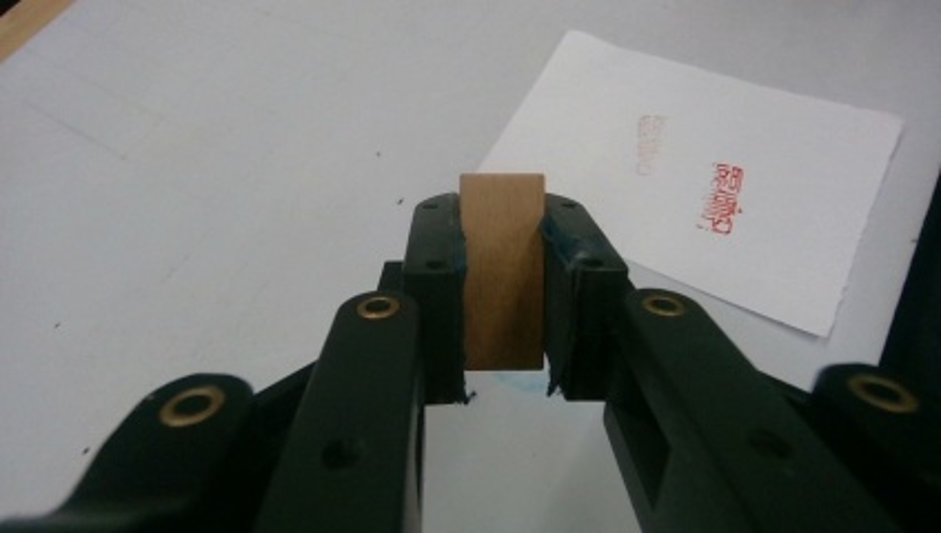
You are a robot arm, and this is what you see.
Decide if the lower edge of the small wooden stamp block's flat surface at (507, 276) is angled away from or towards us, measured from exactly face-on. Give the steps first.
Normal (right, down, forward): (0.03, 0.19, -0.98)
Result: away
